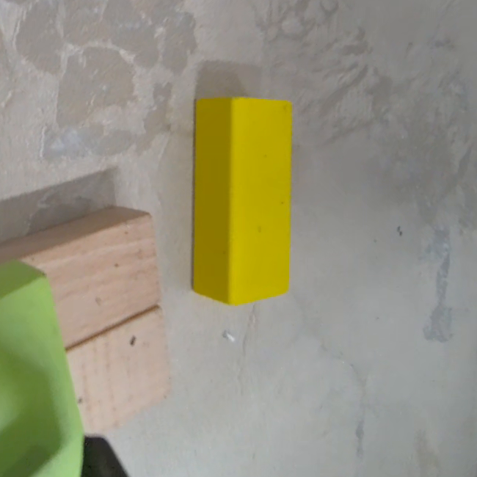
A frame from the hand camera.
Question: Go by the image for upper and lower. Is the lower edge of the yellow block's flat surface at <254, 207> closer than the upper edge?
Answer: No.

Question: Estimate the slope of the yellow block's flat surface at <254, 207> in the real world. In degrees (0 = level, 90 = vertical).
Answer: 1 deg.

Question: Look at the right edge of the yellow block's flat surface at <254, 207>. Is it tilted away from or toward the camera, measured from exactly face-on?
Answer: Away.

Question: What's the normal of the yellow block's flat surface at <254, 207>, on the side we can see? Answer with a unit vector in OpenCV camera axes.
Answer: (0.79, 0.15, -0.60)

